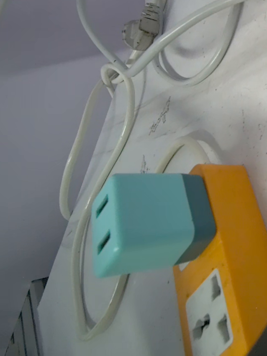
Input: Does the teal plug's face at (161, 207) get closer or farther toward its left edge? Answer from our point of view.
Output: closer
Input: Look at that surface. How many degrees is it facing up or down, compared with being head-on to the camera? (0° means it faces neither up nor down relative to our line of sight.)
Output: up by 34°
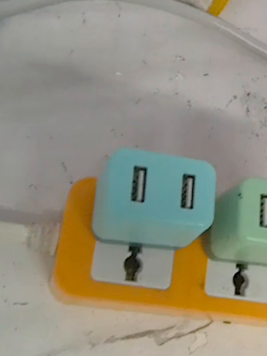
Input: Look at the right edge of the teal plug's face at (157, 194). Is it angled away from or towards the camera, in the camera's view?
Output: away
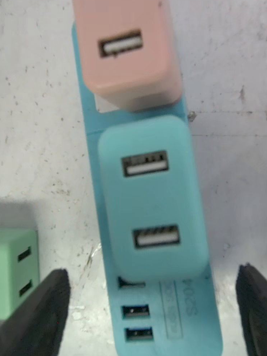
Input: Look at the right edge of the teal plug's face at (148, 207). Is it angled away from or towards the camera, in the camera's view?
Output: towards
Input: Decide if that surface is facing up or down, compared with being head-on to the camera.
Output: down
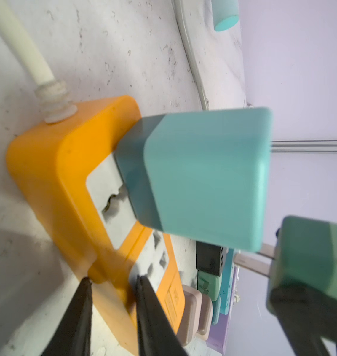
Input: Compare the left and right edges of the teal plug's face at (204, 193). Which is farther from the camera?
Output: left
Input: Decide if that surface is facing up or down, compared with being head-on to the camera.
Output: down
